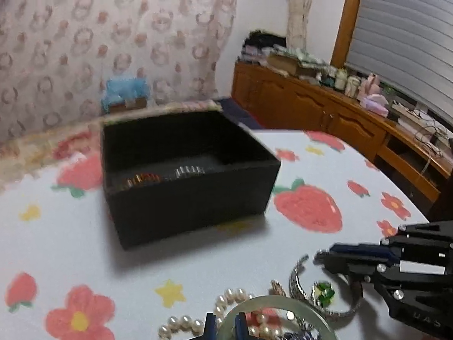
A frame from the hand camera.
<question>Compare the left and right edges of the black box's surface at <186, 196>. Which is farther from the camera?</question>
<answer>right</answer>
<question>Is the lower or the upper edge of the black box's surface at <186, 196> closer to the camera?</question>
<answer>upper</answer>
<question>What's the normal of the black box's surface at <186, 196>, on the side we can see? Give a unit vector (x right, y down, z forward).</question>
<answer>x=0.42, y=0.53, z=-0.73</answer>
